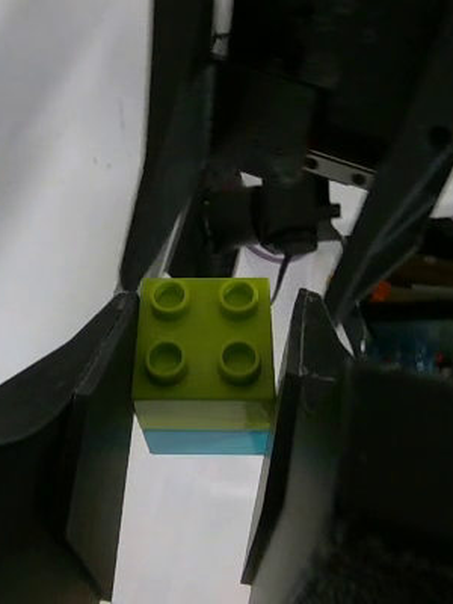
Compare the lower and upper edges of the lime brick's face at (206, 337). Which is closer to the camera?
lower
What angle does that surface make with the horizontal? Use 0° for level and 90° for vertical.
64°
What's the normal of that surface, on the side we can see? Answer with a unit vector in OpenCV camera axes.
[0.01, -0.42, -0.91]
